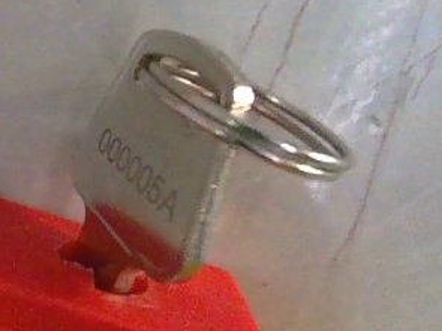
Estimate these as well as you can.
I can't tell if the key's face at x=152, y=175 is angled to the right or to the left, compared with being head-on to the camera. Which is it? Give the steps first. Normal (right, down, forward): [-0.60, -0.12, -0.79]
Result: left
